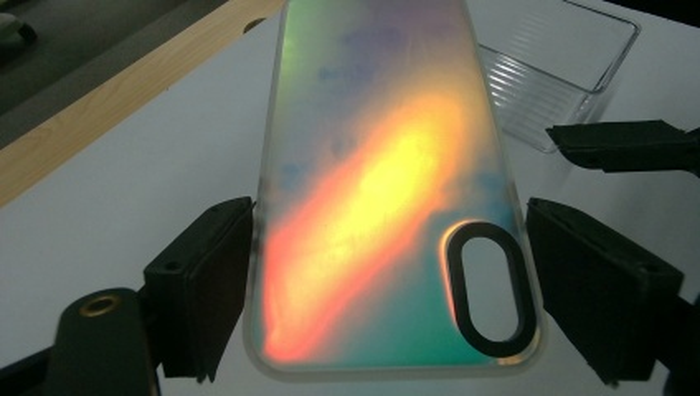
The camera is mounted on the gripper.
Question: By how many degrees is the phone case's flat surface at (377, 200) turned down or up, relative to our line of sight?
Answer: 27 degrees up.

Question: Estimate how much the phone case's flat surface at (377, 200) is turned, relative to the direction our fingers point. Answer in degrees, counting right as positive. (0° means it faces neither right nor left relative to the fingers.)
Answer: -3

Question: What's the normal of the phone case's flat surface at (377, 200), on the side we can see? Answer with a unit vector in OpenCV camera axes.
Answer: [-0.03, -0.45, -0.89]

